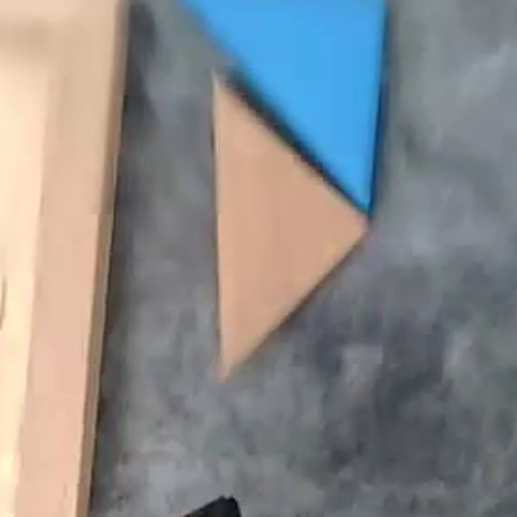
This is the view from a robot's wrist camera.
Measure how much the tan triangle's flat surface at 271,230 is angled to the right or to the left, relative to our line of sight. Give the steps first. Normal (right, down, forward): x=0.01, y=-0.13, z=-0.99
Result: 2° right
